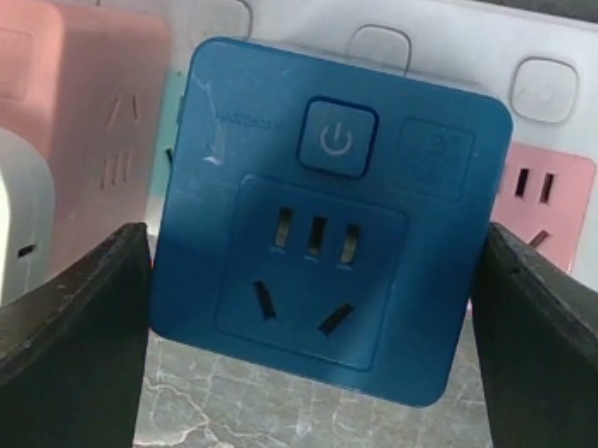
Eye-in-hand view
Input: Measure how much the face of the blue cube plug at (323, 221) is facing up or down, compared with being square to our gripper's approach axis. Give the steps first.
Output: Normal (right, down, forward): (-0.15, 0.22, -0.96)
Fingers: (0.02, -0.83, 0.56)
Result: up by 43 degrees
